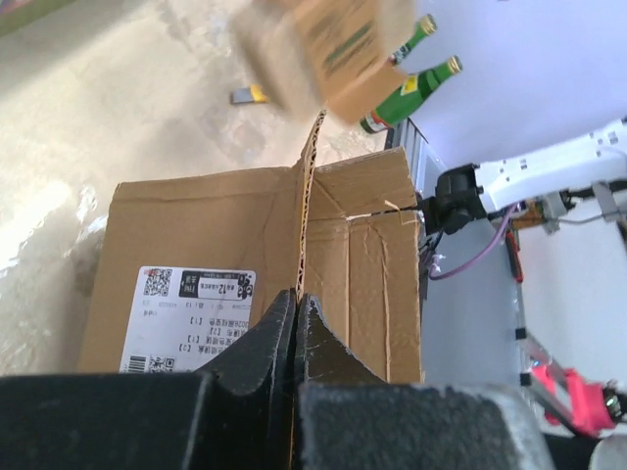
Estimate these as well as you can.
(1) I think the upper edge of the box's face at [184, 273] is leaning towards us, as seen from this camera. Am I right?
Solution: Nope
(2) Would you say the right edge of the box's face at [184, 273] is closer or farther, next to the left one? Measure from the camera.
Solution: Closer
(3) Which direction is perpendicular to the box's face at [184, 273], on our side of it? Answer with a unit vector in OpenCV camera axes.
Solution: (-0.42, -0.32, -0.85)
